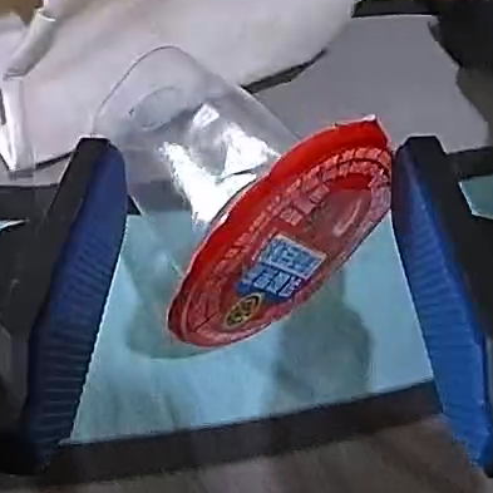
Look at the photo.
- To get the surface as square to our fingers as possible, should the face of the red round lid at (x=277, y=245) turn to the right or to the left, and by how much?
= Turn it left by 38 deg
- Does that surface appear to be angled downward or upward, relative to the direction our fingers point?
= Down
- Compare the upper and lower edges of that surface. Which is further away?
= Lower
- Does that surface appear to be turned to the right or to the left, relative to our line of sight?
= Right
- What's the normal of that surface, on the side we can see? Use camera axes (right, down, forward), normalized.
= (0.59, 0.68, -0.44)
